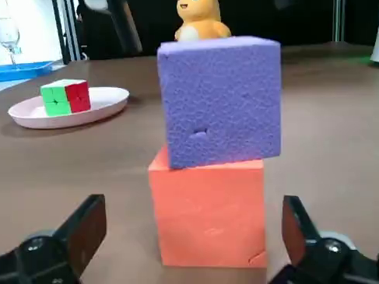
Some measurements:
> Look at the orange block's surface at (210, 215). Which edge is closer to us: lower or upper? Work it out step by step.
Normal (right, down, forward): x=-0.13, y=0.44, z=-0.89
Result: upper
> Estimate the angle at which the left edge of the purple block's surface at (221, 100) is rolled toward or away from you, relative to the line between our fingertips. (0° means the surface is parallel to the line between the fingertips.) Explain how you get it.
Normal (right, down, forward): x=0.03, y=0.42, z=-0.91
Line between the fingertips: x=1.00, y=0.00, z=-0.09
Result: toward by 7°
